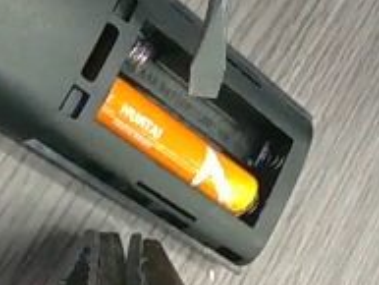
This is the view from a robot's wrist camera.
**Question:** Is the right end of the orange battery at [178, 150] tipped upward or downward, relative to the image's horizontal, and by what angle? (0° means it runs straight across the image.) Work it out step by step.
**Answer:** Ends: right [253, 205]; left [104, 95]
Result: 36 degrees downward.

